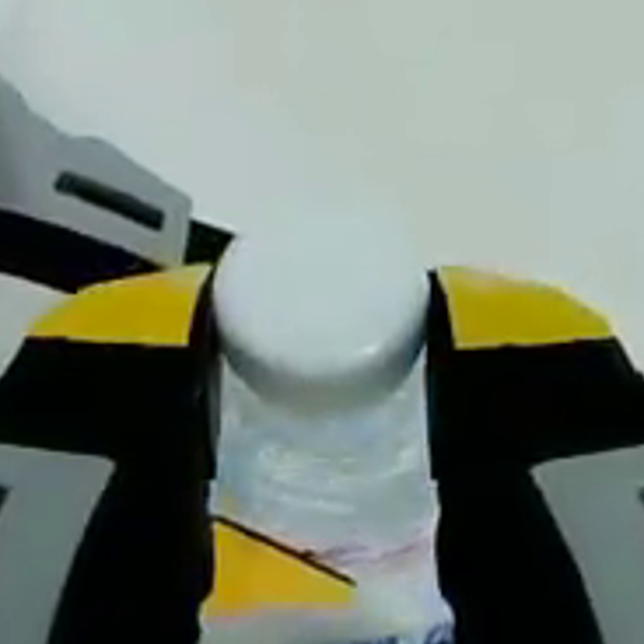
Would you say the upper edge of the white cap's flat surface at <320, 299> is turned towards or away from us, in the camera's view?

Away.

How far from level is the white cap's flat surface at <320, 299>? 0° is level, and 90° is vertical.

4 degrees.

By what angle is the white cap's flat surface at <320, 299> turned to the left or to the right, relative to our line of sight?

Left by 4 degrees.

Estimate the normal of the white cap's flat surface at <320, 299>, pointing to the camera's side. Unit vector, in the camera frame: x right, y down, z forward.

x=-0.06, y=-0.52, z=-0.85

